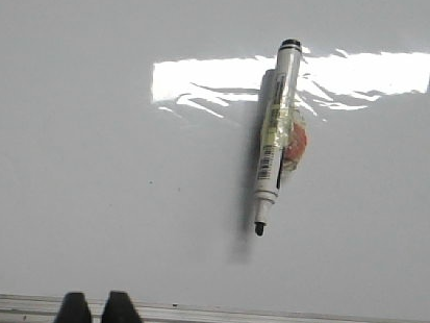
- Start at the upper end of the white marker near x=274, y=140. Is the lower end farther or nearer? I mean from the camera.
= Nearer.
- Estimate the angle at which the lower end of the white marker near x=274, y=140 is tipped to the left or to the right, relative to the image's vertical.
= 10 deg to the left.
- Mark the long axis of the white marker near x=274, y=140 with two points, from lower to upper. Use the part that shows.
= x=259, y=235 and x=291, y=39
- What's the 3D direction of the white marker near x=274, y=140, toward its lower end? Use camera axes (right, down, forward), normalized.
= (-0.17, 0.90, -0.40)
